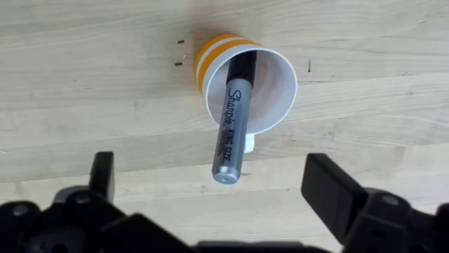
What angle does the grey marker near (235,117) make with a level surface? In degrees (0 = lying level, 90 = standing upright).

51°.

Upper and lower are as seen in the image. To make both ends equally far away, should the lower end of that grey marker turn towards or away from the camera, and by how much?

Turn it away from the camera by 36°.

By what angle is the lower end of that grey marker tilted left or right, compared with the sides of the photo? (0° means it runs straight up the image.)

Left by 9°.

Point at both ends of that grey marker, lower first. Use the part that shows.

(224,183) and (246,50)

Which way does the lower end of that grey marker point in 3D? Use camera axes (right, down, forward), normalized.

(-0.14, 0.82, -0.55)

